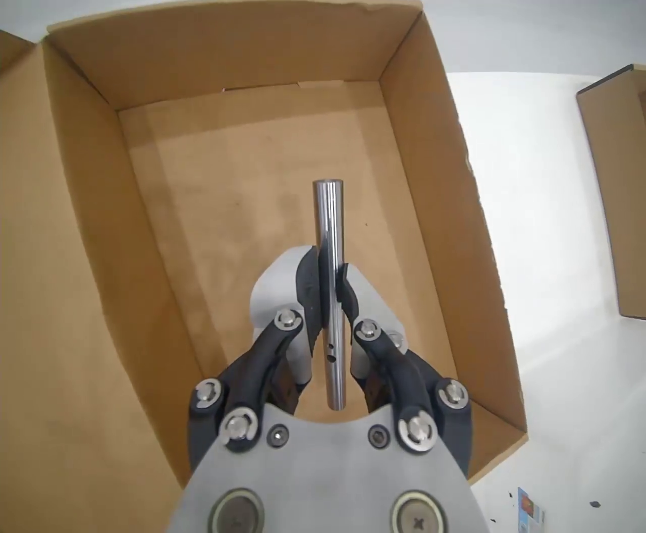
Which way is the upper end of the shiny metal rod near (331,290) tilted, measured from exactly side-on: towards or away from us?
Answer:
Towards.
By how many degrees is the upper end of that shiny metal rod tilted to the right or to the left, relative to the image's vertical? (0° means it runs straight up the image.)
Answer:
Left by 2 deg.
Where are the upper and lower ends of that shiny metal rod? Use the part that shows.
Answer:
(327,179) and (335,410)
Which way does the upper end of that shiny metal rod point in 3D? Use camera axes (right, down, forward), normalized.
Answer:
x=-0.05, y=-0.97, z=-0.23
